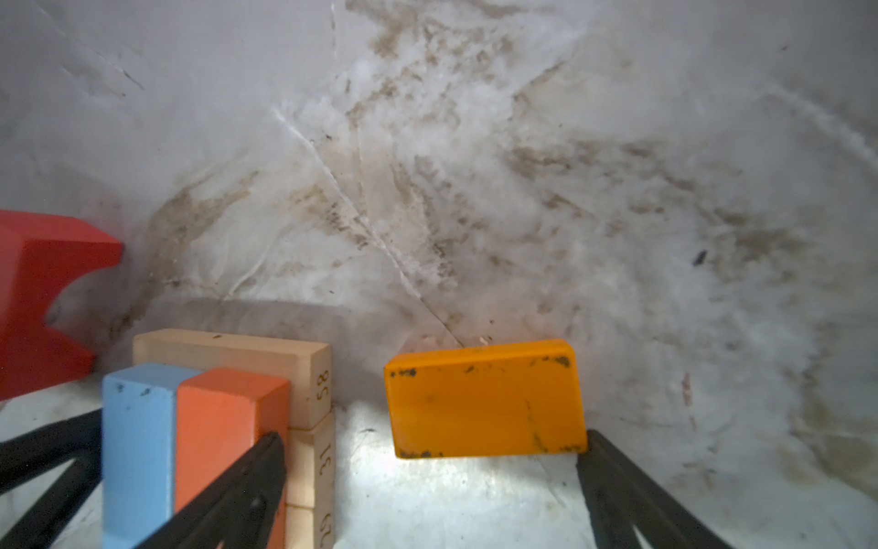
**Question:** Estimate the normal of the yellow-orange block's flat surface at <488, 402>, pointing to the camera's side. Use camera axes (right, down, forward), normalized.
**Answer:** x=-0.19, y=0.09, z=-0.98

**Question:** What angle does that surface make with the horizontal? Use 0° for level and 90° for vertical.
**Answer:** 3 degrees

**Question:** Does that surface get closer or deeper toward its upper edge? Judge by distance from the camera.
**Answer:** Closer

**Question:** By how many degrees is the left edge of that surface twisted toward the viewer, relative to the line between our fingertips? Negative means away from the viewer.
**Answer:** -13

